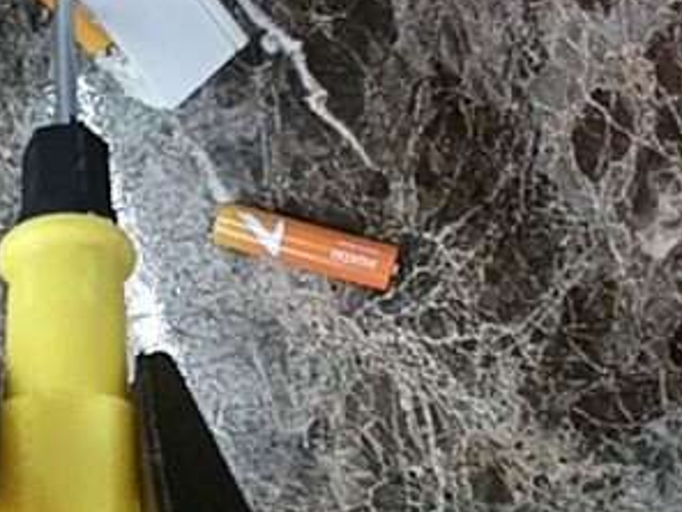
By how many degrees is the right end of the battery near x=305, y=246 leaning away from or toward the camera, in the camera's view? 7 degrees toward
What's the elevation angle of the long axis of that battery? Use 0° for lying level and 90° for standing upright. 0 degrees
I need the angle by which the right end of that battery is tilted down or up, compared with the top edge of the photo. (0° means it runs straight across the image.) 15 degrees down
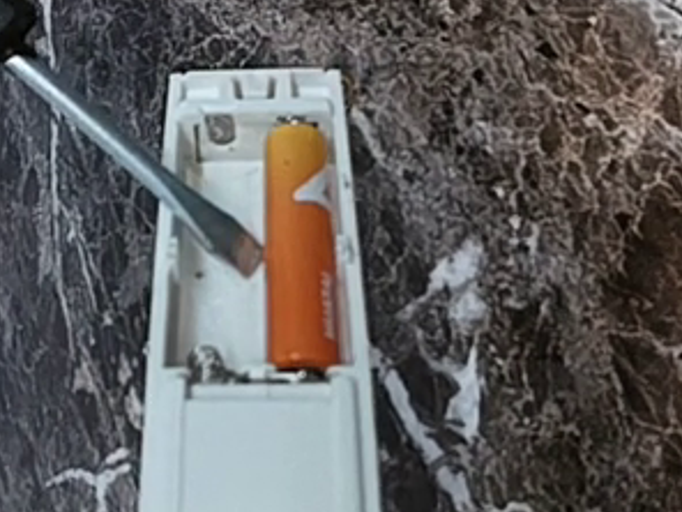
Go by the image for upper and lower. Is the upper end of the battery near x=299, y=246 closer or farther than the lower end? Farther
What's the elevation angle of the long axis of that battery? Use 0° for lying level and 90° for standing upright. 22 degrees
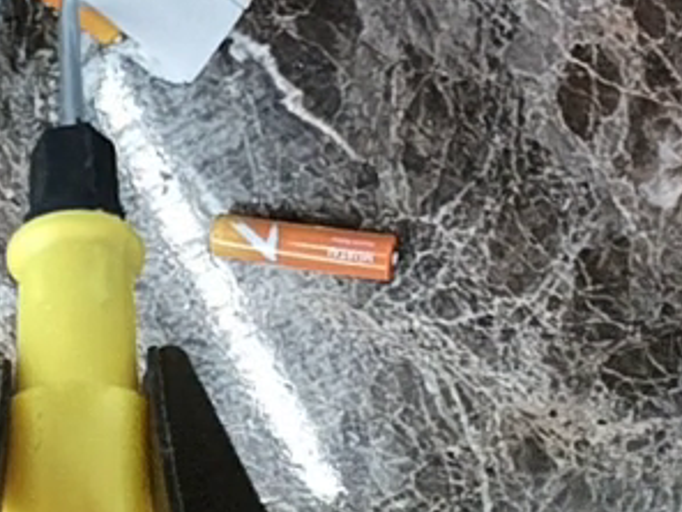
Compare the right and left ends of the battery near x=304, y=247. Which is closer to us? Right
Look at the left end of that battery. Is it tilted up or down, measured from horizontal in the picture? Up
